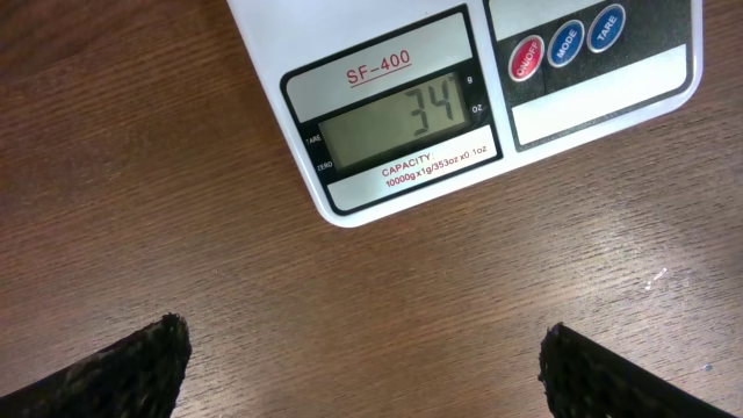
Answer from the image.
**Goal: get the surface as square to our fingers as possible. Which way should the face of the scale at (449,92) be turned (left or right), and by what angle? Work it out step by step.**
Normal (right, down, forward): [0.06, 0.34, -0.94]
Fingers: [0.01, -0.44, 0.90]
Result: Turn it left by 4 degrees.

